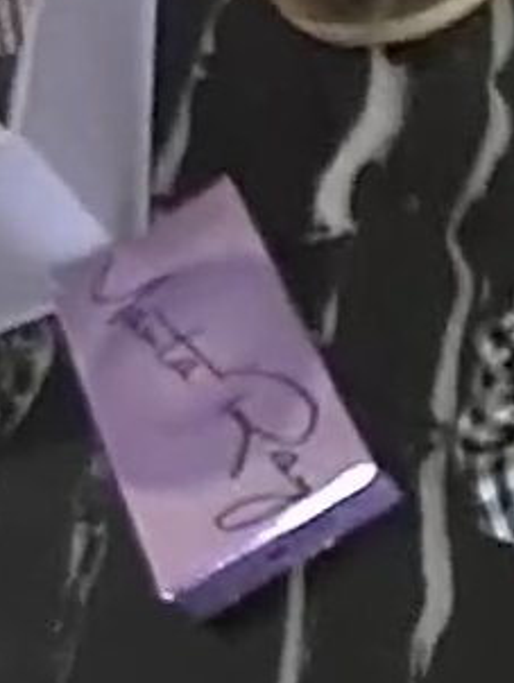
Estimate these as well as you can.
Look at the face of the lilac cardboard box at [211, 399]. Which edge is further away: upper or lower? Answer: upper
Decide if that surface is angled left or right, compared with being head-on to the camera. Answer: left
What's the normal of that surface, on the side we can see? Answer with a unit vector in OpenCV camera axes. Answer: (-0.43, -0.49, -0.76)
